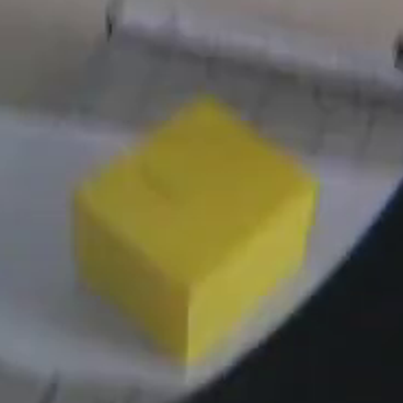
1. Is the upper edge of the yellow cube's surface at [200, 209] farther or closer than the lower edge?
Farther
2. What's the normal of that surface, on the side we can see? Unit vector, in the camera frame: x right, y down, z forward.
x=-0.02, y=-0.62, z=-0.78
